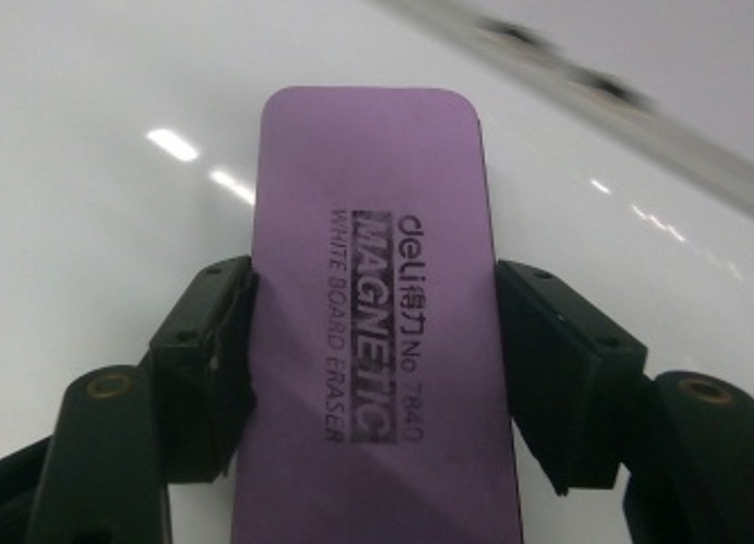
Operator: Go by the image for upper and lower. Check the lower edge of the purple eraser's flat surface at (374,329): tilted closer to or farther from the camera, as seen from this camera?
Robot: Closer.
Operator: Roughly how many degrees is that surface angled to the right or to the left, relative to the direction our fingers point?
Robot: Left by 2°.
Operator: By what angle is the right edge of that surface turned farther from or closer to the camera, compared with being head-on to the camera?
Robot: Farther by 5°.
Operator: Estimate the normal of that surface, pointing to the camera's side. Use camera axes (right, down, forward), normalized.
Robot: [0.09, -0.29, -0.95]
